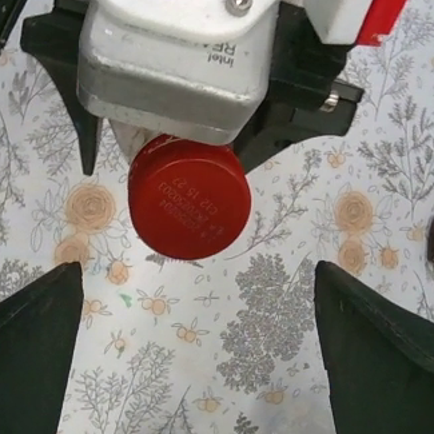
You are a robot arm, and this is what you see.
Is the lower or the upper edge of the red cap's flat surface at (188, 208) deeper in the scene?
the lower edge

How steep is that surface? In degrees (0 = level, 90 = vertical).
36 degrees

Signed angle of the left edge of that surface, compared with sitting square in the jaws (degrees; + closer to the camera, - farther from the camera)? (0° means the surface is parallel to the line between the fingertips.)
5

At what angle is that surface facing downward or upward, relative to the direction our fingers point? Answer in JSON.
{"direction": "up", "degrees": 20}

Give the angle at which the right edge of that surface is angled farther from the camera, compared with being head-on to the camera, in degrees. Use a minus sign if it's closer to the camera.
4

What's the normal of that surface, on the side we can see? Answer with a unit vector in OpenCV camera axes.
[0.10, 0.52, -0.85]

